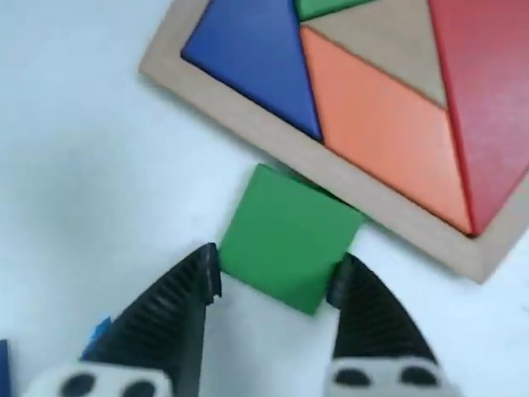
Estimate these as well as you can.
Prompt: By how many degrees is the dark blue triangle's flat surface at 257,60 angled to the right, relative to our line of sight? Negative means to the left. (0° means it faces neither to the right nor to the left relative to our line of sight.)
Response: -6

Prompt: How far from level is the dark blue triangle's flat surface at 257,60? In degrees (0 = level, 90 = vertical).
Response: 1°.

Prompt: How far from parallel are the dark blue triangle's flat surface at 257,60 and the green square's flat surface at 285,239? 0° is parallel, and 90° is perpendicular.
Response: 3°.

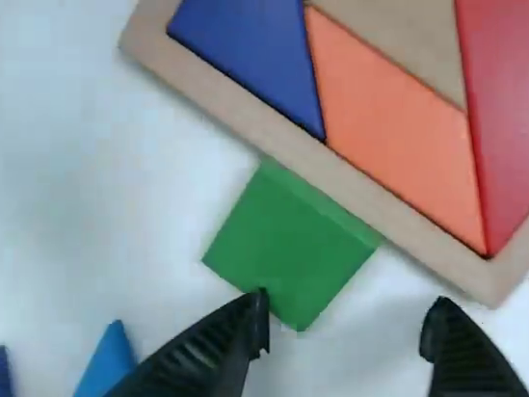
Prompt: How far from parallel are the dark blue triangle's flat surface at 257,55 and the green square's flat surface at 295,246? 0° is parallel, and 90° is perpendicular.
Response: 4°.

